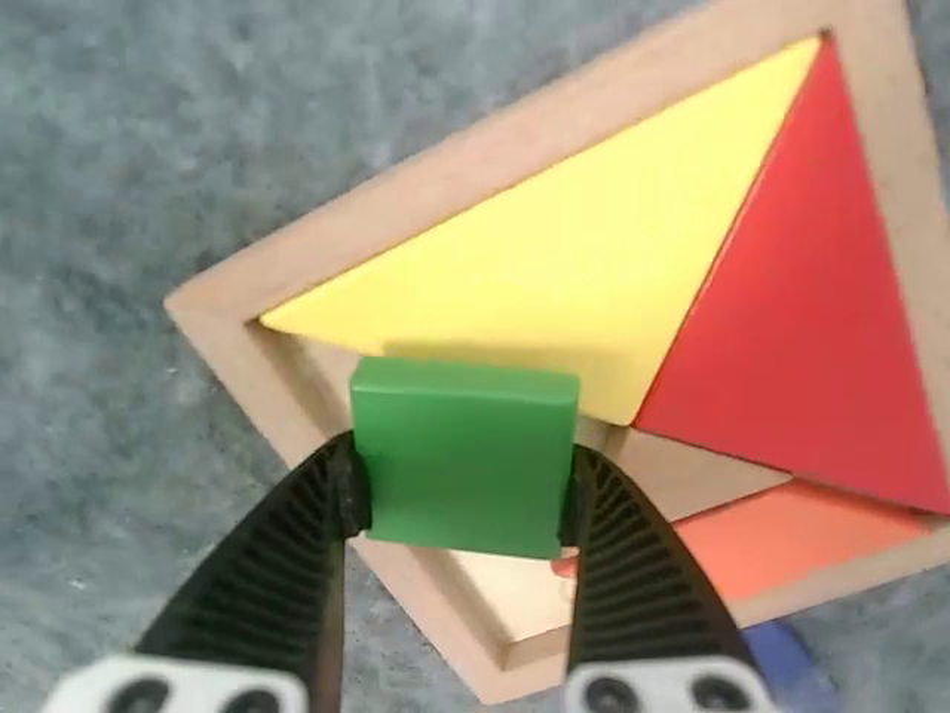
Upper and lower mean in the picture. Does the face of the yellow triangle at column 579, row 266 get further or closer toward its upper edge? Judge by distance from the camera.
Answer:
Closer.
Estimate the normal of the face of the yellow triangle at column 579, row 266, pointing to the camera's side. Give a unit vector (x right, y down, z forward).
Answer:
x=-0.04, y=0.45, z=-0.89
